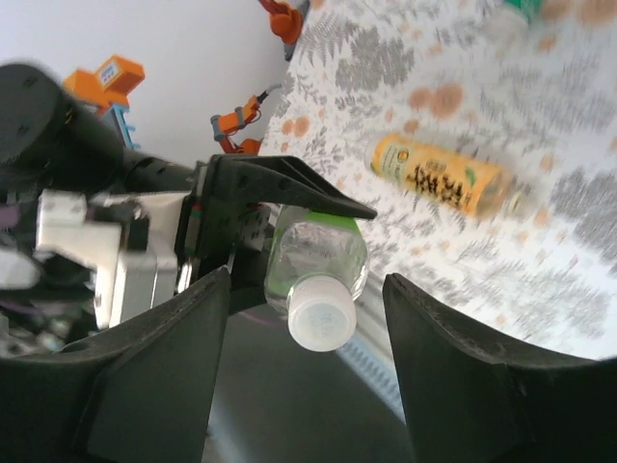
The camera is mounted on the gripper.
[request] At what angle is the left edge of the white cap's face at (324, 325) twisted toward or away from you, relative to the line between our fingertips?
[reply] 0 degrees
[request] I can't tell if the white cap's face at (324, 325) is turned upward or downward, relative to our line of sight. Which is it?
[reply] down
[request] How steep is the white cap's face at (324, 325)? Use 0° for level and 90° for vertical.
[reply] 50 degrees
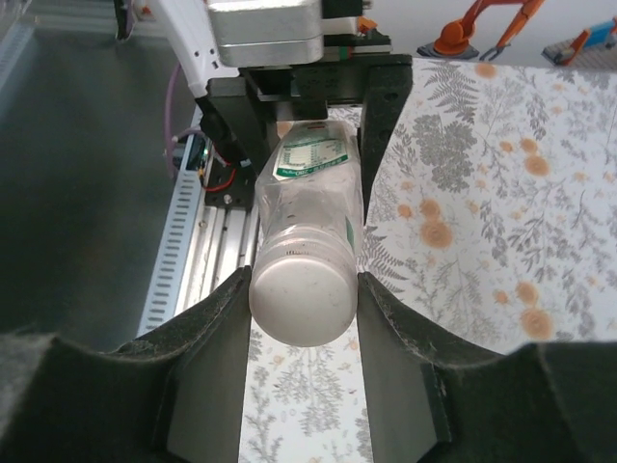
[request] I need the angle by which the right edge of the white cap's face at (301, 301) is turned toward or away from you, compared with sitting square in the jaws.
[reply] toward by 2 degrees
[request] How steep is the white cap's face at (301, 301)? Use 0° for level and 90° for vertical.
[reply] 47 degrees
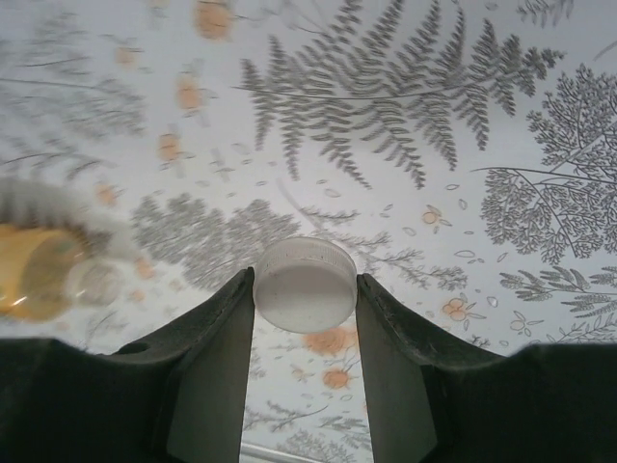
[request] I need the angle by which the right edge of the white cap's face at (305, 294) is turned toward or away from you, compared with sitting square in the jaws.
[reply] 0 degrees
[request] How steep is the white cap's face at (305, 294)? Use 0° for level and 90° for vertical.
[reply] 13 degrees
